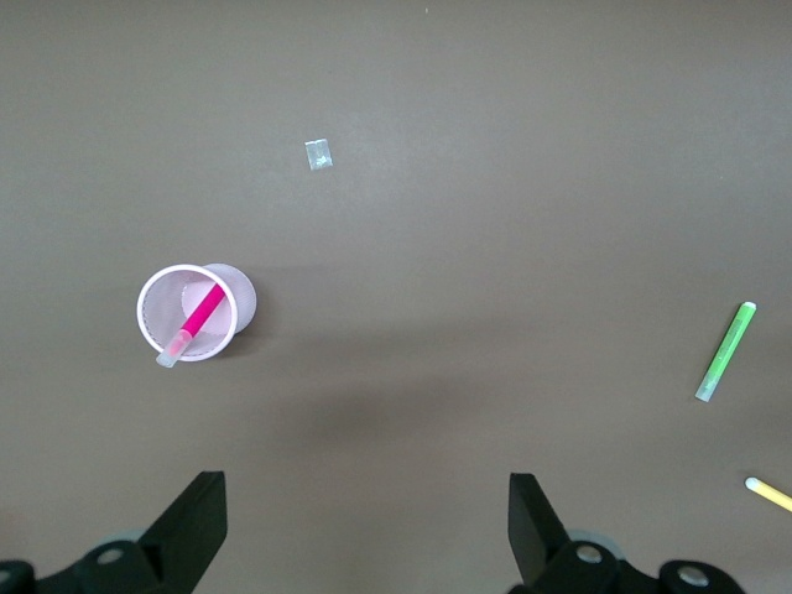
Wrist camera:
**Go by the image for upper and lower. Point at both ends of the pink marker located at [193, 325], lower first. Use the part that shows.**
[162, 365] and [222, 287]

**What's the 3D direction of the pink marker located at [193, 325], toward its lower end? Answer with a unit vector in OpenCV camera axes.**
(-0.36, 0.73, -0.58)

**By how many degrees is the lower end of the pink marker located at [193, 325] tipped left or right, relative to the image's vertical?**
38° left

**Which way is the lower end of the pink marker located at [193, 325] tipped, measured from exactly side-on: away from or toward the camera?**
toward the camera

